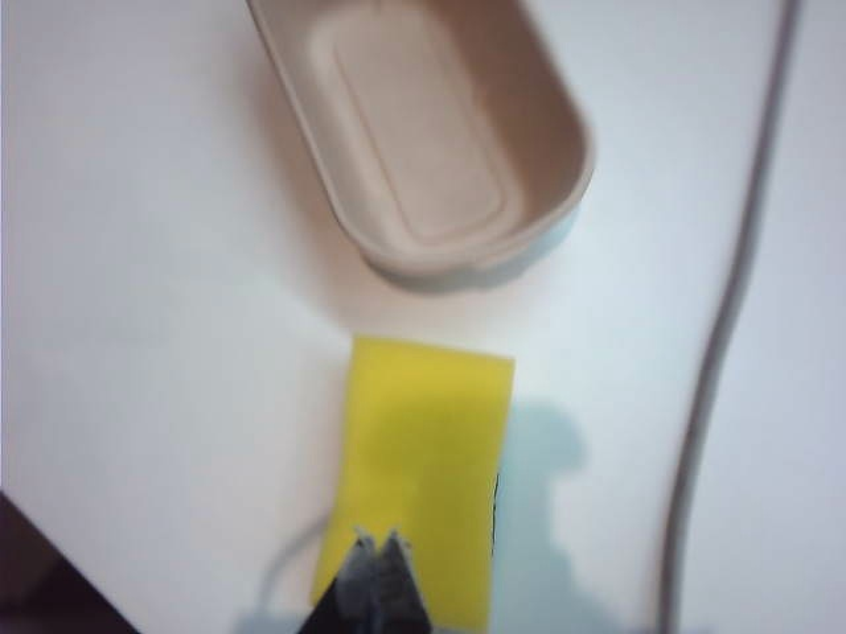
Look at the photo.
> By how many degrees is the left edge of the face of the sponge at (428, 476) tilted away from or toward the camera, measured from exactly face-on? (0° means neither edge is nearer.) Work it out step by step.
Normal (right, down, forward): (-0.12, -0.27, -0.96)
Result: 6 degrees away from the camera
